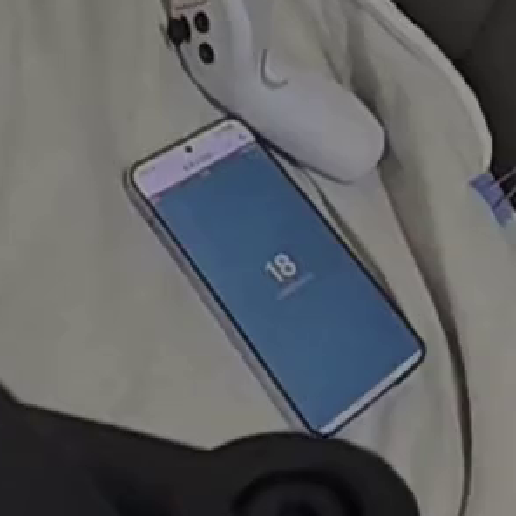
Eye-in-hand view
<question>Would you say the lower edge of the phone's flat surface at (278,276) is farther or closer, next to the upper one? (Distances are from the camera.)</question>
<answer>Closer</answer>
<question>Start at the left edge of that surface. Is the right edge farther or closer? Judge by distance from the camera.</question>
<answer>Farther</answer>
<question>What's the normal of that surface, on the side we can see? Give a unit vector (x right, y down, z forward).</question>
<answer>x=0.40, y=-0.50, z=-0.77</answer>
